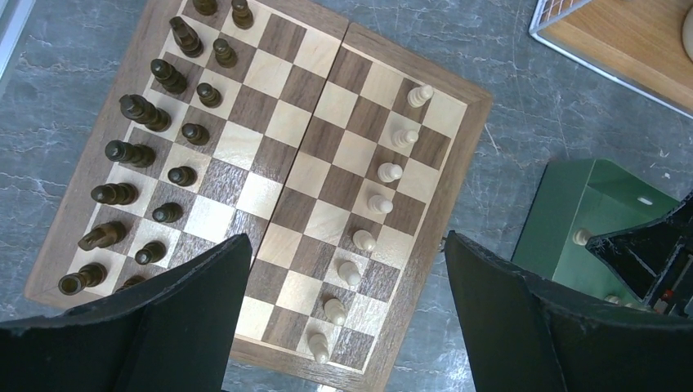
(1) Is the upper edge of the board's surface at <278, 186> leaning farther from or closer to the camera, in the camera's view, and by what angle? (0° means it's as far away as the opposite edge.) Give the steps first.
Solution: Normal (right, down, forward): x=0.18, y=0.03, z=-0.98
Result: 0 deg
